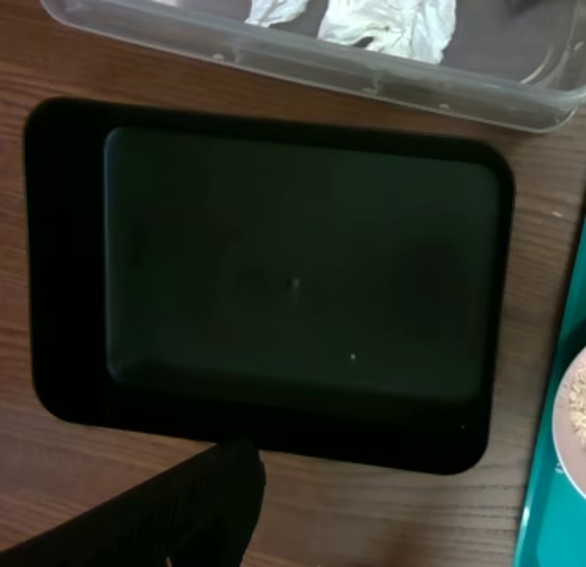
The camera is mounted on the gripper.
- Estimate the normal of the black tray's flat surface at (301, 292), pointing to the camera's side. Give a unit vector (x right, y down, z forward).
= (-0.44, 0.15, -0.89)
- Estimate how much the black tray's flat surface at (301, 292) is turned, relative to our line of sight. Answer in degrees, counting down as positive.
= 11
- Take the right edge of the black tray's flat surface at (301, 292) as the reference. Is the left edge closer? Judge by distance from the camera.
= no
